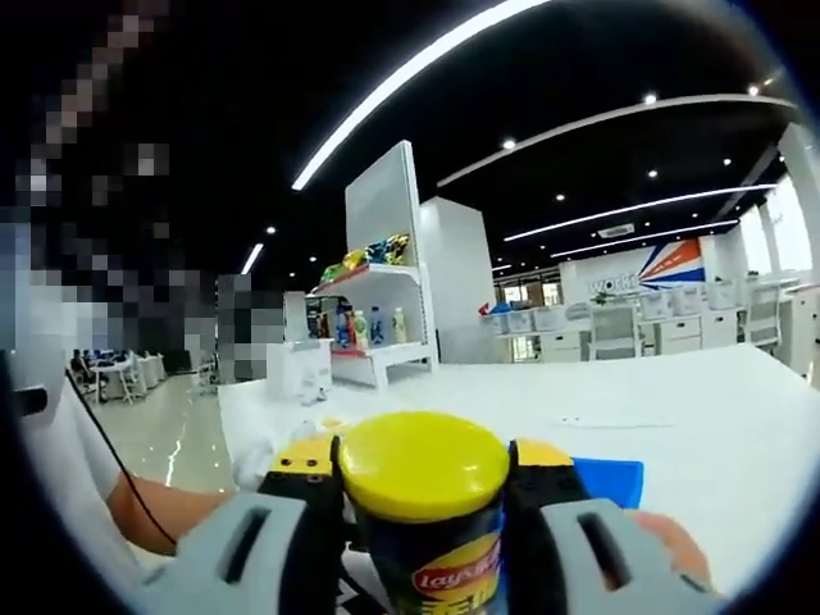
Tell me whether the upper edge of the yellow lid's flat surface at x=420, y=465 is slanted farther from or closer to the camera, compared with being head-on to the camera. farther from the camera
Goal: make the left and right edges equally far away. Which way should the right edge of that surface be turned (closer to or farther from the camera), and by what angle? turn it closer to the camera by 2°
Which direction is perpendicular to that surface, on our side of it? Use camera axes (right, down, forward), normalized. (0.02, -0.98, -0.21)
